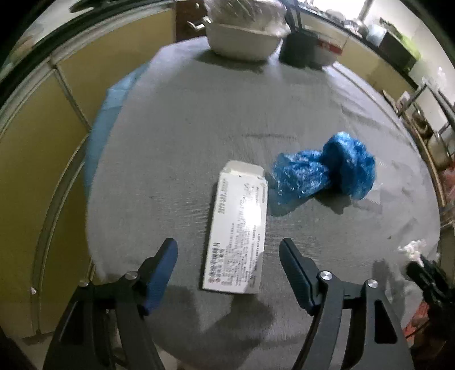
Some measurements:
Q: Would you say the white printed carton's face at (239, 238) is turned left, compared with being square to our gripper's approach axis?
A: no
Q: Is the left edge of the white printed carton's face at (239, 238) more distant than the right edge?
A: no
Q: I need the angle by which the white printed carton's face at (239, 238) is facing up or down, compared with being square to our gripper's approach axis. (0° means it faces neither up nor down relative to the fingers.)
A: 34° up
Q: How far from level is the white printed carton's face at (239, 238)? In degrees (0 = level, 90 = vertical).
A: 5°
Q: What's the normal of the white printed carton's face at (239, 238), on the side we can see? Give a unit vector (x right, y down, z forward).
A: (0.19, -0.36, -0.91)
